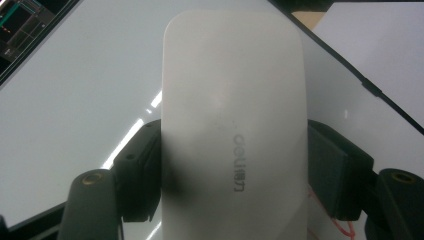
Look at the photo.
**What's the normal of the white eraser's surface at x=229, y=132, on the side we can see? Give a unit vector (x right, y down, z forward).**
[0.06, -0.08, -1.00]

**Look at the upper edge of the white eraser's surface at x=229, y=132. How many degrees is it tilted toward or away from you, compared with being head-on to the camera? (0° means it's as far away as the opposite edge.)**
1° away

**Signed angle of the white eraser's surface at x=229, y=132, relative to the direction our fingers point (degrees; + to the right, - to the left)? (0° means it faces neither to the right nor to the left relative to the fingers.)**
3

